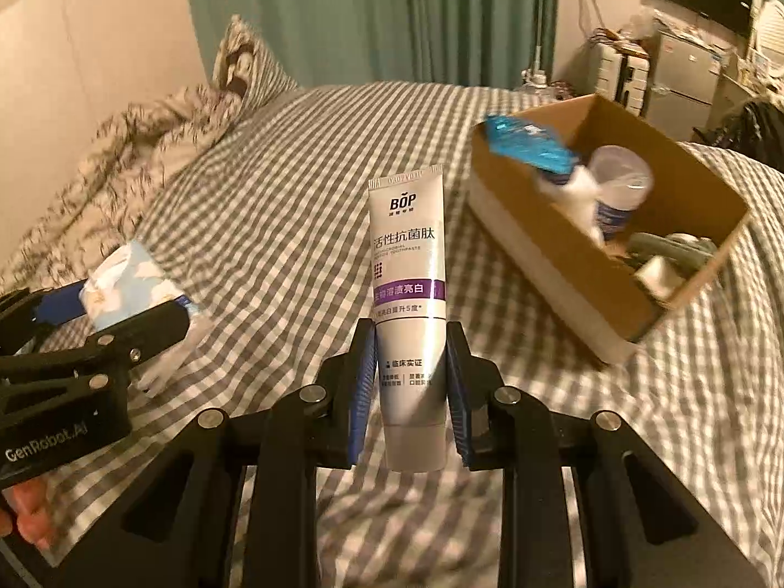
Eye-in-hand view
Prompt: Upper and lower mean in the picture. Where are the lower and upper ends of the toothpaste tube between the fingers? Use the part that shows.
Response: (418, 472) and (402, 165)

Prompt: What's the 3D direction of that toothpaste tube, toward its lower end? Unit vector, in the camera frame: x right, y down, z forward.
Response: (0.04, 0.98, -0.20)

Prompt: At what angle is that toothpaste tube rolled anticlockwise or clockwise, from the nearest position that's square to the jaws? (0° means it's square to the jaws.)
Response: 4° anticlockwise

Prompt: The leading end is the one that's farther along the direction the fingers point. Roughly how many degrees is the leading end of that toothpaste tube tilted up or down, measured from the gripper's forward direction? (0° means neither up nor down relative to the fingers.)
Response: 55° up

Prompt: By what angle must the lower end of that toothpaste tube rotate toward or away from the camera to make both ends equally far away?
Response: turn it 9° away from the camera

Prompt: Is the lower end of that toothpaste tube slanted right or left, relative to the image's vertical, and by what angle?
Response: 3° right

